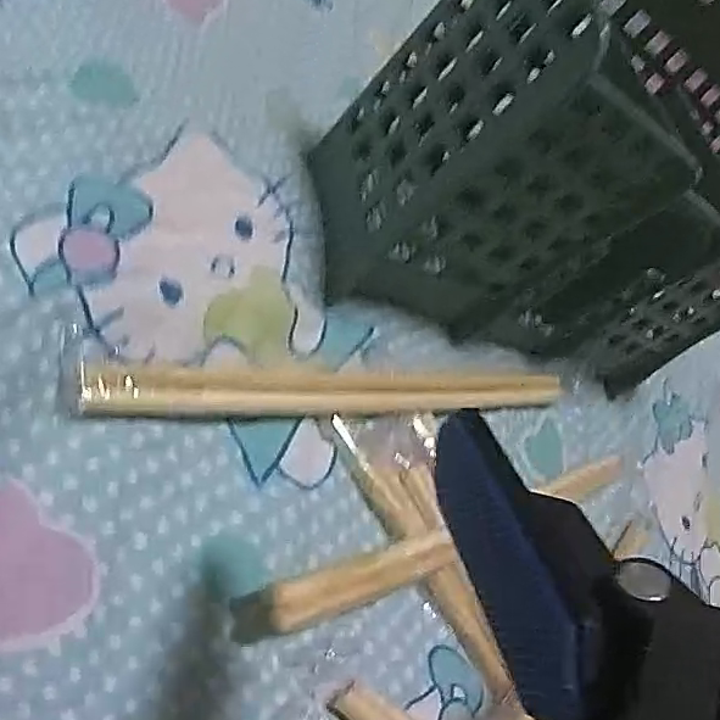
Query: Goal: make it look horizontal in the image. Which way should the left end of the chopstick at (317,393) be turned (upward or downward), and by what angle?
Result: 0°.
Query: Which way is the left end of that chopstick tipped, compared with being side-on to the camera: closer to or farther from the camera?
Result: Closer to the camera.
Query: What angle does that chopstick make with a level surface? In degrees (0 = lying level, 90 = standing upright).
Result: 1°.
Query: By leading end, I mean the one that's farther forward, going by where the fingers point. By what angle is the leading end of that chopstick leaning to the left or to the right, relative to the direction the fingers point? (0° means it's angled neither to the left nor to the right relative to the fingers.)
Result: To the right by 63°.
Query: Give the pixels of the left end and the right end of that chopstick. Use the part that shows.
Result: (73,388) and (560,388)
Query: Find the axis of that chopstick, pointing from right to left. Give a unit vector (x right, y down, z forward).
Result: (-0.74, -0.03, -0.68)
